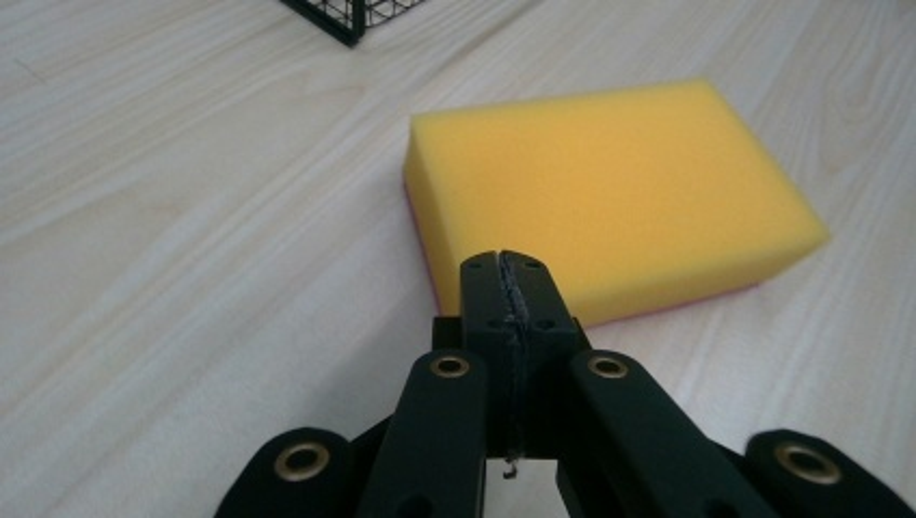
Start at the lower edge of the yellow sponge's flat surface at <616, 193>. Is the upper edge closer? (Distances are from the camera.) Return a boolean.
False
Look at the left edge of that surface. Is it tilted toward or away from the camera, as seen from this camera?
Toward.
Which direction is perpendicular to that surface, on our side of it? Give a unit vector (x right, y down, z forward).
[0.10, -0.46, -0.88]
